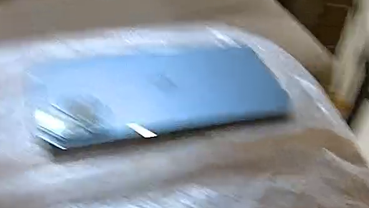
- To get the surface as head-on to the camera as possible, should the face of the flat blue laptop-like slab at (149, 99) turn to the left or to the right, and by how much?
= Turn it 2° to the left
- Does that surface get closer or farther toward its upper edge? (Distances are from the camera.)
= Farther
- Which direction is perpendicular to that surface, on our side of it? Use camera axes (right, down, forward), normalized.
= [0.09, -0.77, -0.63]
